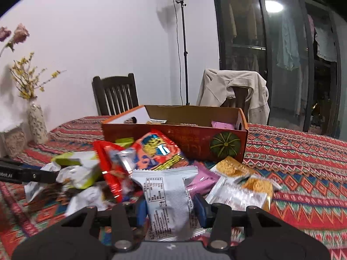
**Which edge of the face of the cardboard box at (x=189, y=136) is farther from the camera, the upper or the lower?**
the lower edge

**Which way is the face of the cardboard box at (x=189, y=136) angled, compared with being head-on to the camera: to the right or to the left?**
to the left

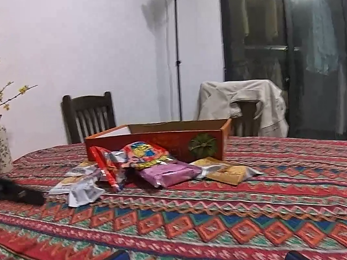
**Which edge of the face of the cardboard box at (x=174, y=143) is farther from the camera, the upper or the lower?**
the lower edge

